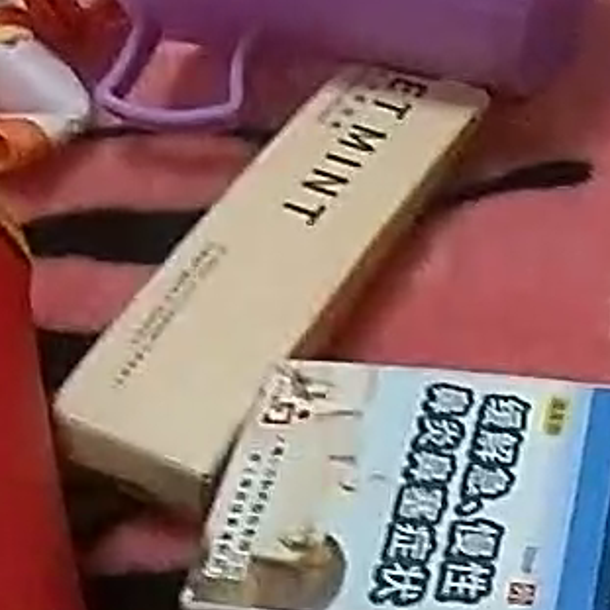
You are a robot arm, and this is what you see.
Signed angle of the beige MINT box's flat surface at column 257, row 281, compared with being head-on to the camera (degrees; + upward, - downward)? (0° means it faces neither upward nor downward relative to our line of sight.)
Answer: 43
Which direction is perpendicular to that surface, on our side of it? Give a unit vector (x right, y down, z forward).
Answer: [-0.07, -0.67, -0.74]
